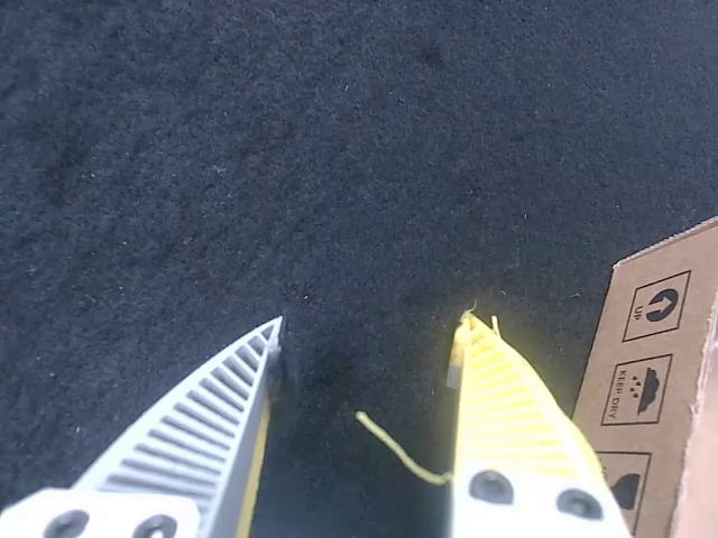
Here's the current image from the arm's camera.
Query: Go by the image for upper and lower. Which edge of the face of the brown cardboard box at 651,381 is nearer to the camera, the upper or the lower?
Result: lower
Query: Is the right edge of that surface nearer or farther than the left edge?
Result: nearer
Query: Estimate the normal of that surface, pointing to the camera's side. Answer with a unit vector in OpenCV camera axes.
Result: (-0.88, -0.47, -0.07)
